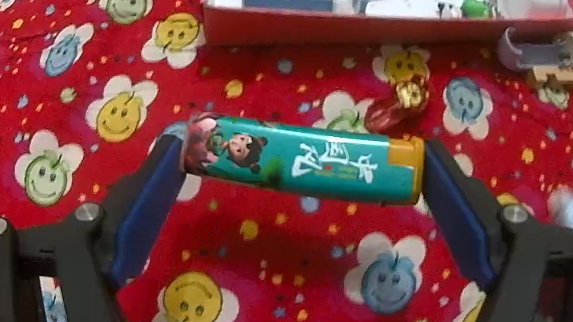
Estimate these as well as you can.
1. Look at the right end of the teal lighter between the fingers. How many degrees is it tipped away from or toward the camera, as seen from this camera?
Toward by 3°.
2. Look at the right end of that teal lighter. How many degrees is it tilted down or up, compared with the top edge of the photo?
Down by 8°.
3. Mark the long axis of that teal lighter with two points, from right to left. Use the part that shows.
(422, 174) and (183, 139)
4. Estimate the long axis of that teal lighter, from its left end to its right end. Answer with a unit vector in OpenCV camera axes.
(0.98, 0.16, -0.09)
